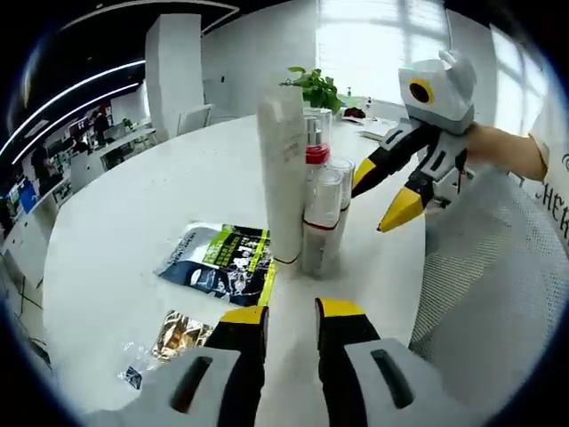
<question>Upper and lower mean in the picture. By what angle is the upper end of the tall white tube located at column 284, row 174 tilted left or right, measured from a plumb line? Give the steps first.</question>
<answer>Ends: upper column 281, row 86; lower column 288, row 263
Axis, lower to upper (right, down, forward): [-0.04, -0.82, -0.57]
Up: [-0.02, -0.79, -0.61]
Result: left by 1 degree</answer>
